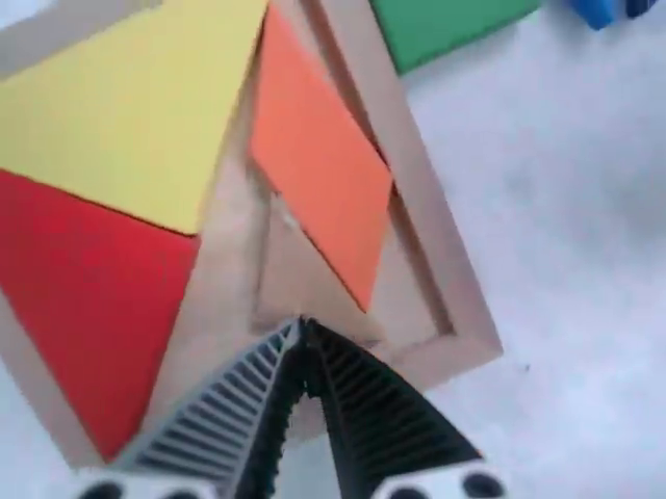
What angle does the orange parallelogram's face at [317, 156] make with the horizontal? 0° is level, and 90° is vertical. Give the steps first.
Normal (right, down, forward): x=0.08, y=0.27, z=-0.96
Up: x=0.10, y=0.27, z=-0.96
Result: 1°.

